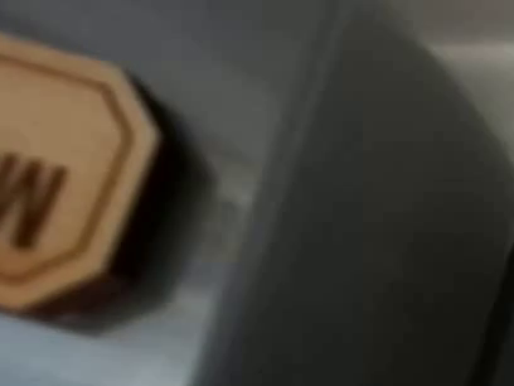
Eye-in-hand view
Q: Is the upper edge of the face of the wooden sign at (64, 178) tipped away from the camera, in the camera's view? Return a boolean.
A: True
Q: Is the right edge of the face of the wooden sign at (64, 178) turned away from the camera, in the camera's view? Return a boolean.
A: False
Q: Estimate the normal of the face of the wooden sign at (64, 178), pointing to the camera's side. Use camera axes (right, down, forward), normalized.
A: x=-0.44, y=-0.39, z=-0.81
